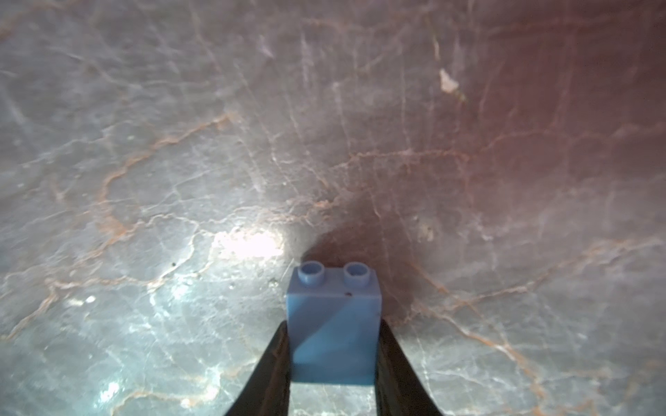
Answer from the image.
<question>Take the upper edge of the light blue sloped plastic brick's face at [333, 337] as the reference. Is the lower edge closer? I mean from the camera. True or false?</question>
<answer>False</answer>
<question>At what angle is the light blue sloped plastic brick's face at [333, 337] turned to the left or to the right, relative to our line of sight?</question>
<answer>3 degrees left</answer>
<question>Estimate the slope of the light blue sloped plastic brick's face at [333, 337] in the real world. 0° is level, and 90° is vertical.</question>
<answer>1 degree</answer>
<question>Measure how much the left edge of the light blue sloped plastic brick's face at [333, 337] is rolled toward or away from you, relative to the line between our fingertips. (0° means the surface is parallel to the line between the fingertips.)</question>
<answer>3 degrees away</answer>
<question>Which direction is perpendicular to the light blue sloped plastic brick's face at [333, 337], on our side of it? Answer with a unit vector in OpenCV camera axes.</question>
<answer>x=-0.03, y=0.29, z=-0.96</answer>
